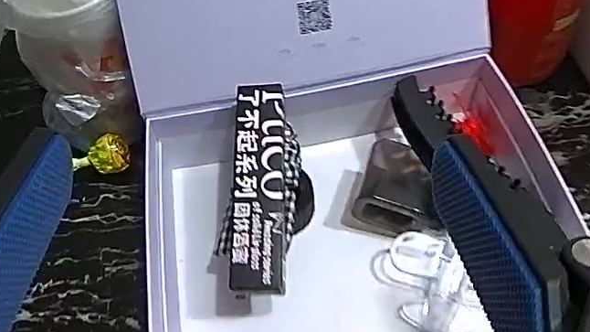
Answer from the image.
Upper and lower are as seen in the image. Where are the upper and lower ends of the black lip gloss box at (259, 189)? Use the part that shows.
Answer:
(262, 84) and (255, 293)
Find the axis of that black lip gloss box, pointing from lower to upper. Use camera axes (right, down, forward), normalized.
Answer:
[-0.01, -0.92, 0.38]
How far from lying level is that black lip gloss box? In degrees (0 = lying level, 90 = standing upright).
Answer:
11 degrees.
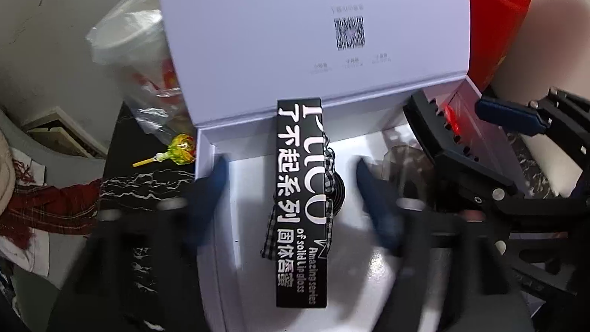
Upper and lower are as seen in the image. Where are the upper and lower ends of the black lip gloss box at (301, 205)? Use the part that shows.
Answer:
(297, 99) and (303, 308)
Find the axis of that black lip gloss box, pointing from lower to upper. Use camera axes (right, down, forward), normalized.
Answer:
[-0.03, -0.98, 0.17]
